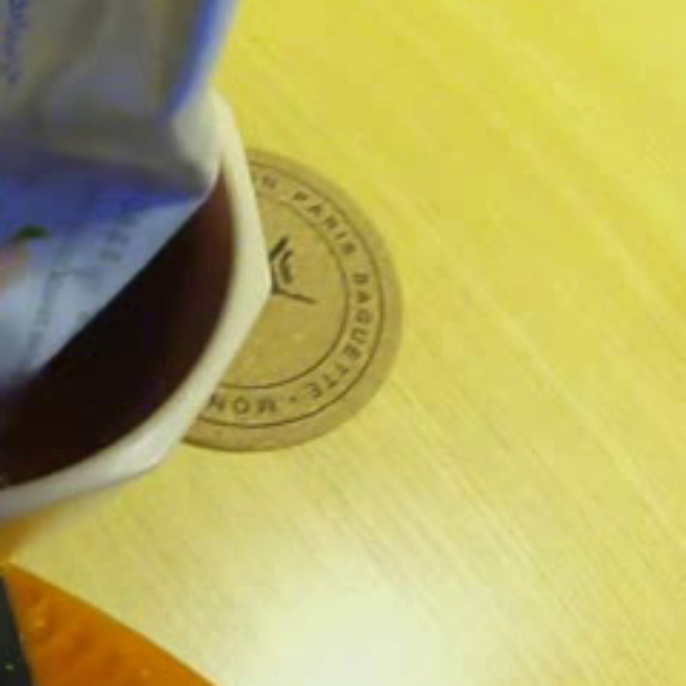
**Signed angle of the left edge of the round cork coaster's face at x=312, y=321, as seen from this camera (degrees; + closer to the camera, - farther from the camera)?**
25

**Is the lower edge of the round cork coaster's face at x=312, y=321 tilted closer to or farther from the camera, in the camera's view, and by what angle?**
24° closer

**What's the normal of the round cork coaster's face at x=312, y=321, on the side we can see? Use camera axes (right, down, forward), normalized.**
x=0.42, y=-0.35, z=-0.83

